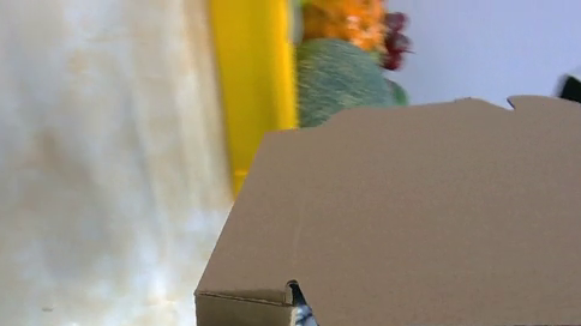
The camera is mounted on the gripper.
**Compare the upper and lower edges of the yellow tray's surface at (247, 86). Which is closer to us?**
The upper edge

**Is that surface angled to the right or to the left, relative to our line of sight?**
To the left

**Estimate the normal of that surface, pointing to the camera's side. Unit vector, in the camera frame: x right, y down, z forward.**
[-0.49, 0.28, -0.83]

